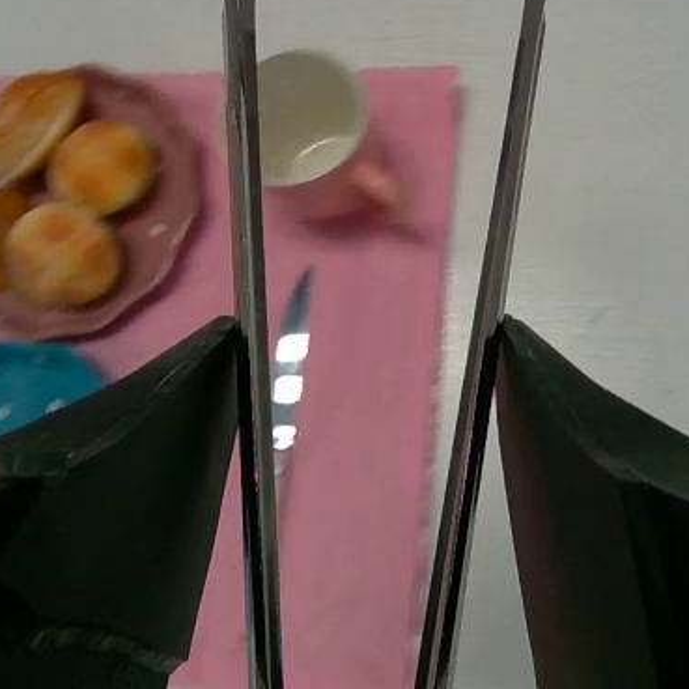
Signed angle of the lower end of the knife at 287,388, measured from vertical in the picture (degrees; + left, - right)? 5
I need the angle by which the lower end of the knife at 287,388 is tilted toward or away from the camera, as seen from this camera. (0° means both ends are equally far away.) Toward the camera by 4 deg.
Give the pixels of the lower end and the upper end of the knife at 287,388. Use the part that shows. 276,518 and 299,266
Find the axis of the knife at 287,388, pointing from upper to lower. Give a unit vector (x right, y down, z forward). (-0.07, 0.99, -0.13)
